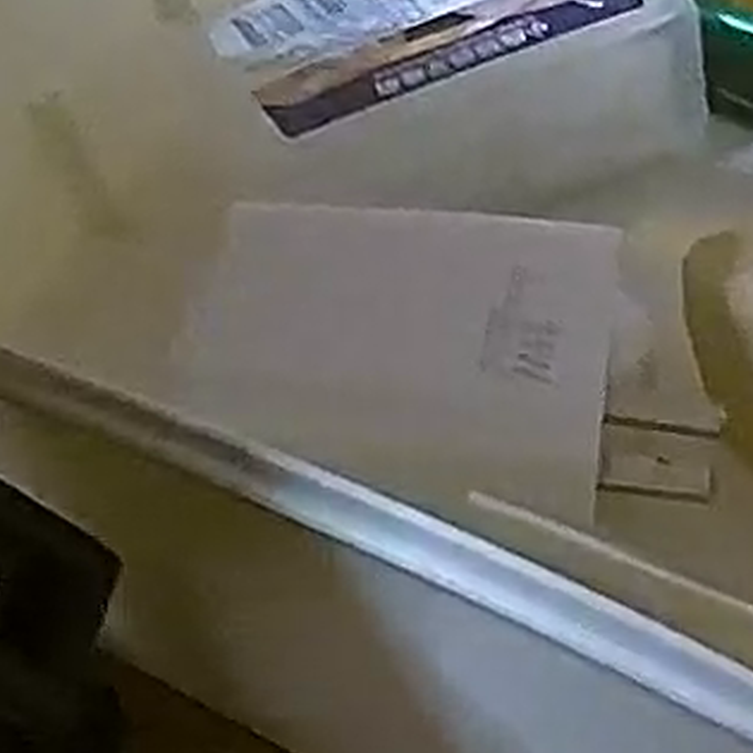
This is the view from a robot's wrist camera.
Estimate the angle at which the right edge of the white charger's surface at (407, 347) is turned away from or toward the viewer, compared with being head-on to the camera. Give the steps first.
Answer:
Normal (right, down, forward): (-0.10, -0.69, -0.71)
Result: 7 deg toward
